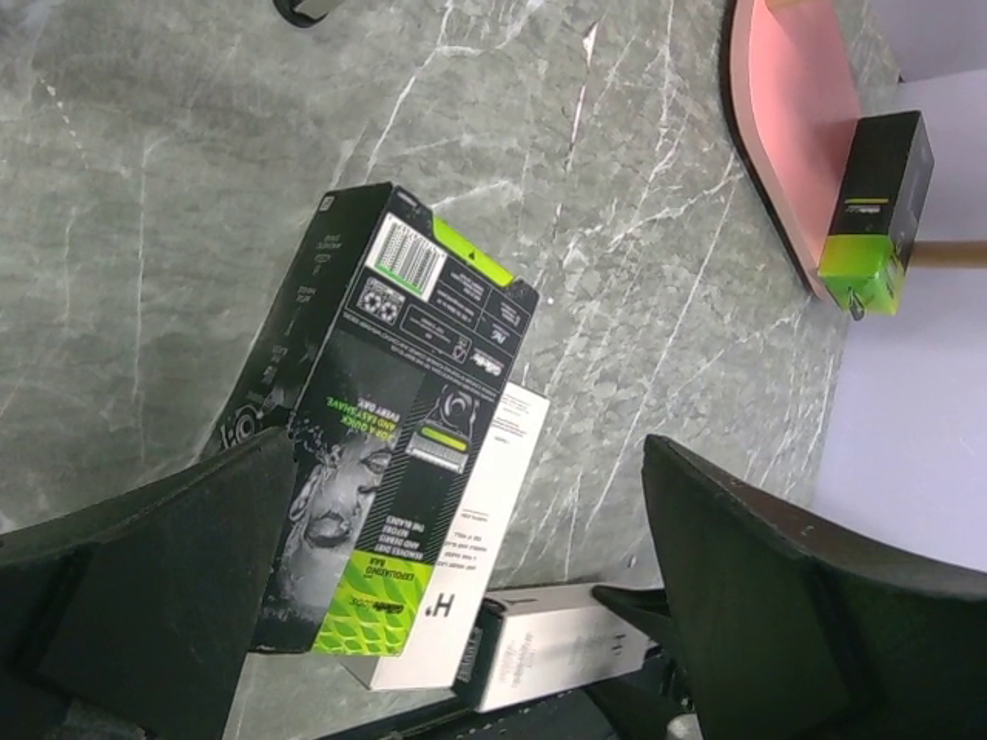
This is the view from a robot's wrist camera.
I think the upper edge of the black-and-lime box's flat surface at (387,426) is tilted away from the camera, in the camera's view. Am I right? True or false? false
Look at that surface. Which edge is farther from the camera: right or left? right
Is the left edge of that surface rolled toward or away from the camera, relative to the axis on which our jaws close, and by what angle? 43° toward
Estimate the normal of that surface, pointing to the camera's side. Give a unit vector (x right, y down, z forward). (0.68, 0.14, -0.72)
